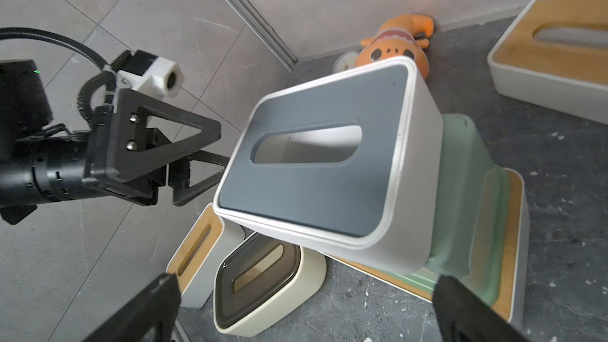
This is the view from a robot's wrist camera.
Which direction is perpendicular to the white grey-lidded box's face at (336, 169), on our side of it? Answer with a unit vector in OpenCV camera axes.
x=-0.63, y=-0.43, z=-0.64
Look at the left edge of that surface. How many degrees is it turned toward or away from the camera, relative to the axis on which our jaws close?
38° away
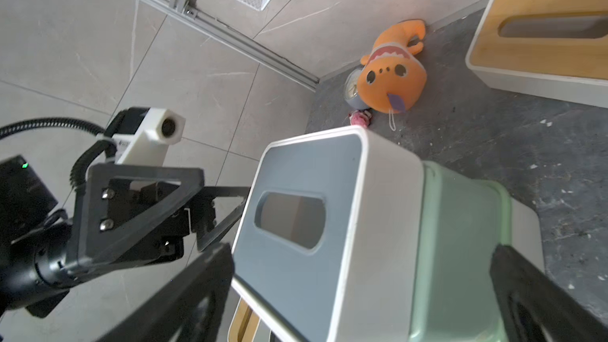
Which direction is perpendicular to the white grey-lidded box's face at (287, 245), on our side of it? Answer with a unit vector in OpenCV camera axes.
x=-0.83, y=-0.27, z=-0.48
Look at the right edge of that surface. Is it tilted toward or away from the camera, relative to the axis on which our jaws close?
toward
